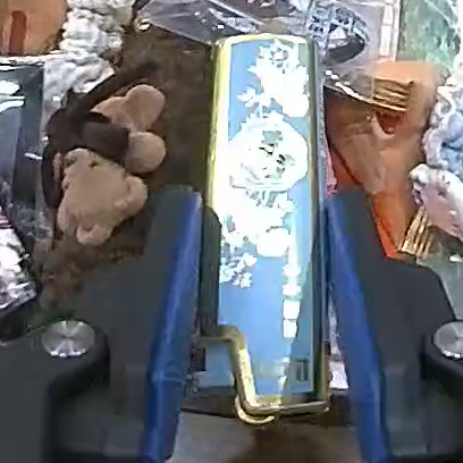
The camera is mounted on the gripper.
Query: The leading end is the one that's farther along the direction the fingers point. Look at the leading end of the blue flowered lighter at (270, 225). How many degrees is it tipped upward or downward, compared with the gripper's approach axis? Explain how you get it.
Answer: Ends: upper (262, 32); lower (278, 417)
Axis, lower to upper (right, down, forward): (-0.01, -0.94, 0.35)
Fingers: (0.04, -0.53, 0.85)
Result: Upward by 37°.
